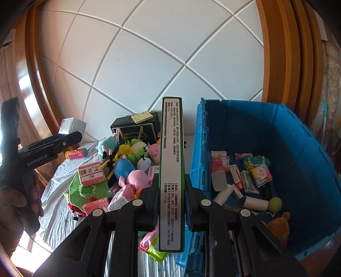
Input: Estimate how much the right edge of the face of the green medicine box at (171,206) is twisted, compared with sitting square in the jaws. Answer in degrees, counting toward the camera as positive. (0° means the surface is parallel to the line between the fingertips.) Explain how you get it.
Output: Normal (right, down, forward): (0.04, -0.47, -0.88)
Line between the fingertips: (1.00, 0.00, 0.01)
Result: -2
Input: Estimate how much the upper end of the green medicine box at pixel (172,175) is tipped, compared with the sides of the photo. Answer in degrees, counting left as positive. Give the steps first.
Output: Ends: upper (173,96); lower (170,252)
Result: -1
